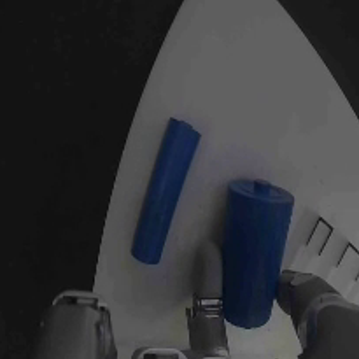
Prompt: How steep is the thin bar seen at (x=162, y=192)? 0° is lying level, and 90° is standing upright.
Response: 1°

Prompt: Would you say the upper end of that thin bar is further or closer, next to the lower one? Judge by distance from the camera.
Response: closer

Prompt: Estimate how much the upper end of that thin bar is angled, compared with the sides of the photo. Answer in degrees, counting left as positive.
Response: -17

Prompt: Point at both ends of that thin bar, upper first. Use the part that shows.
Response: (x=186, y=122) and (x=143, y=263)

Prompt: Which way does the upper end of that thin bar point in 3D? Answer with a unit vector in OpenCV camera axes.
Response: [0.37, -0.93, -0.08]

